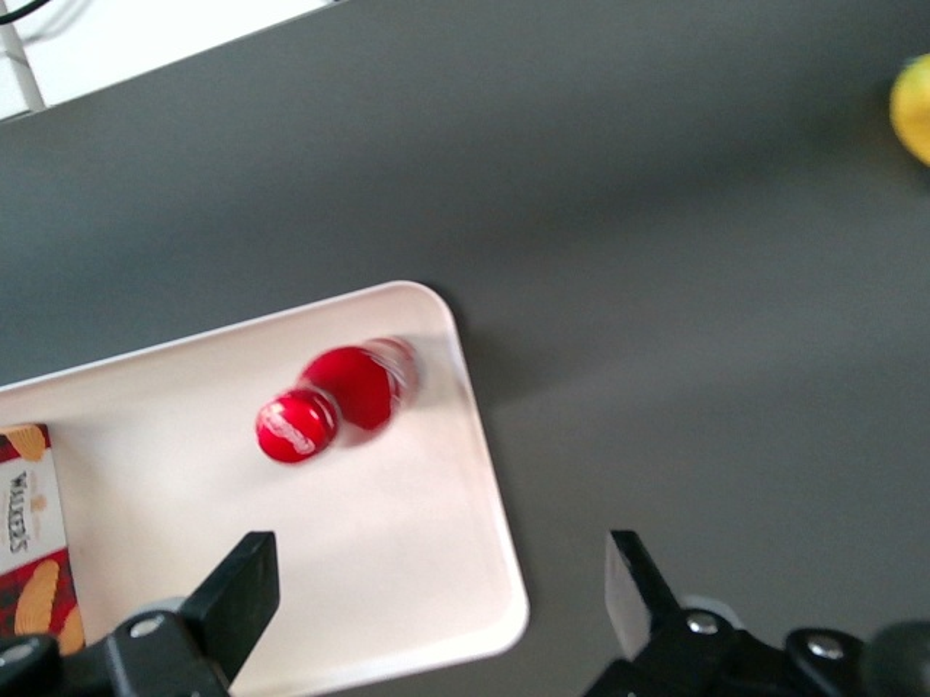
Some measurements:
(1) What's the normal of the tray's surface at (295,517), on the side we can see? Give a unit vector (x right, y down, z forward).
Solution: x=-0.05, y=0.05, z=-1.00
